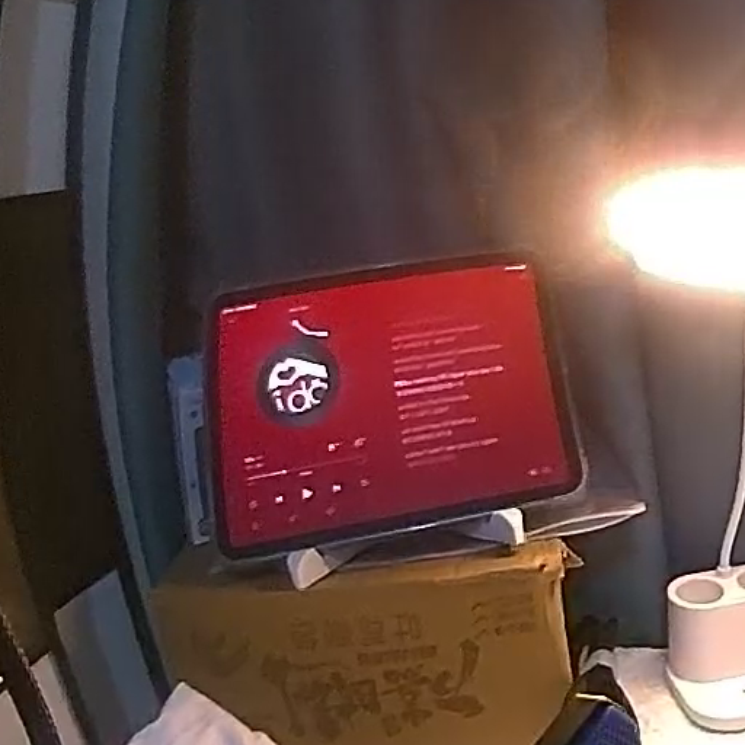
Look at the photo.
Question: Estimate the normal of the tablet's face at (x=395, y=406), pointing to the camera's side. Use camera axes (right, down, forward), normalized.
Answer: (-0.11, -0.42, -0.90)

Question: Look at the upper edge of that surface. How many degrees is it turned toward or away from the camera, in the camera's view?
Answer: Away from the camera by 23°.

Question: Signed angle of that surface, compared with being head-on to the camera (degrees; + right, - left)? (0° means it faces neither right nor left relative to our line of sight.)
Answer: -6

